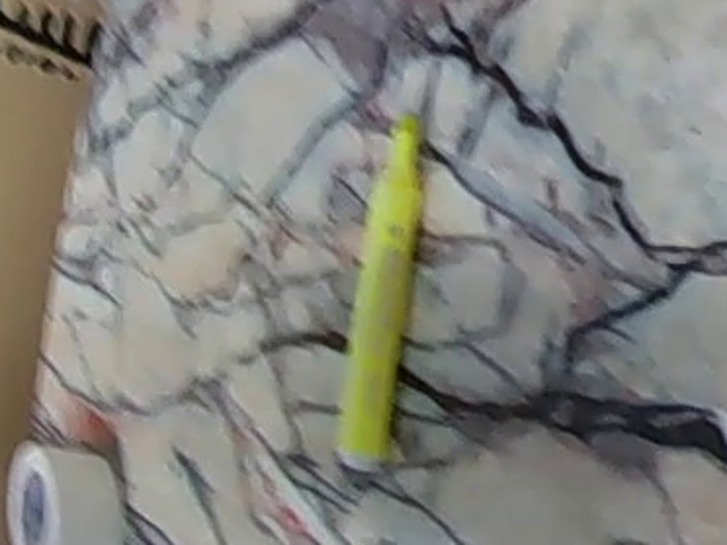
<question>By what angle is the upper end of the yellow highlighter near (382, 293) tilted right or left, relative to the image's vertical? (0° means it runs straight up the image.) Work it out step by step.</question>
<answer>Ends: upper (409, 115); lower (360, 470)
Result: right by 8°</answer>
